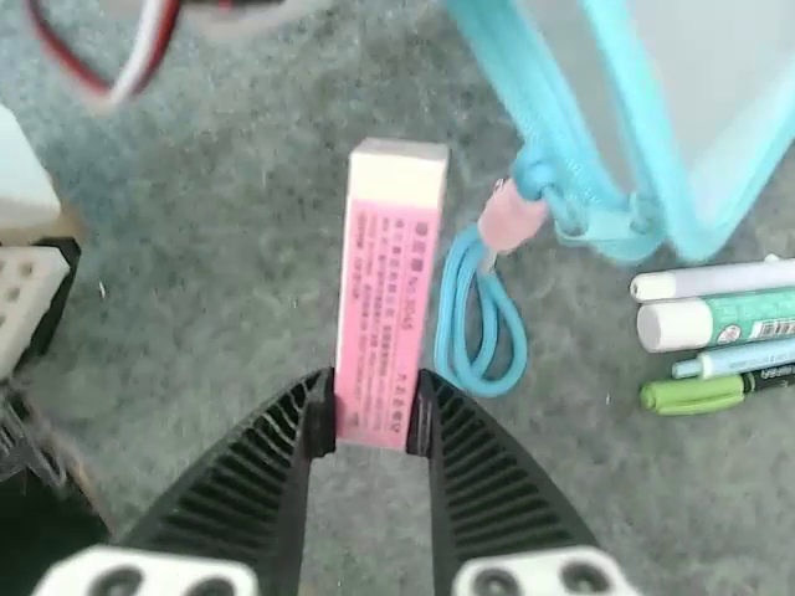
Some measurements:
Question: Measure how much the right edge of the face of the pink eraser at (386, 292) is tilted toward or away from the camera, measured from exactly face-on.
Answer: toward the camera by 7 deg

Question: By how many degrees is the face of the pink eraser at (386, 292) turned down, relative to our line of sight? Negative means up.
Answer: 26

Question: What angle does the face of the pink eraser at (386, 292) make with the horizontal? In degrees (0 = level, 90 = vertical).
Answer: 25 deg

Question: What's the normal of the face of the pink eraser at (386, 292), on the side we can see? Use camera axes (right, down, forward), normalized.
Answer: (-0.10, 0.44, -0.89)

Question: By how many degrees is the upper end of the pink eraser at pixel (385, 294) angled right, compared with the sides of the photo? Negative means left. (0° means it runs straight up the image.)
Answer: 5

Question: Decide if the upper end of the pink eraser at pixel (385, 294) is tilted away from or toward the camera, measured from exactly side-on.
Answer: toward the camera

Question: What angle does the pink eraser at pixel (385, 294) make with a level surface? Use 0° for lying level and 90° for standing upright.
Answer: 24 deg

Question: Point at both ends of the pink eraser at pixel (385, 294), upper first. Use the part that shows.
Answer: (399, 140) and (371, 448)

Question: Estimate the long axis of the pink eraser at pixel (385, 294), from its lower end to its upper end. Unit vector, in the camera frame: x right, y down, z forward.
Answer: (0.09, -0.89, -0.45)

